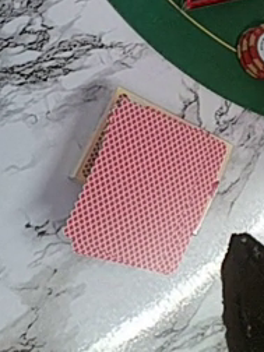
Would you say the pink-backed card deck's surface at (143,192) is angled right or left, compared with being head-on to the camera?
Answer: Right.
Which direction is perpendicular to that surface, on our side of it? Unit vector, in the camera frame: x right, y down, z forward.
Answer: [0.28, 0.03, -0.96]
